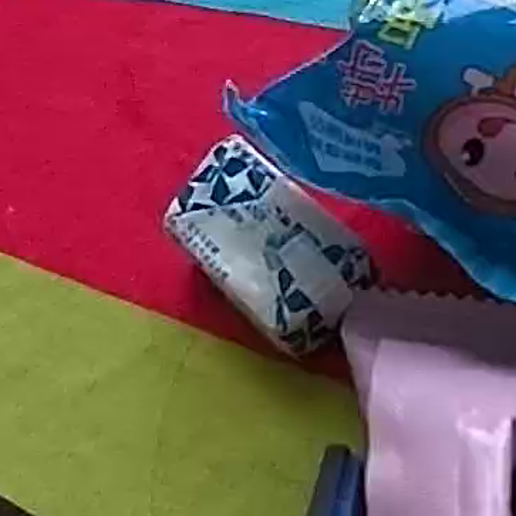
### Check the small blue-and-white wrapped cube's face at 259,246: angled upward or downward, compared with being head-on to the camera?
Up

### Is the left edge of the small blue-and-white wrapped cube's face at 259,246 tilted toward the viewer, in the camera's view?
No

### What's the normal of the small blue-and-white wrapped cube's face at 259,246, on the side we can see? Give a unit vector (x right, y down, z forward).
(-0.38, -0.30, -0.87)

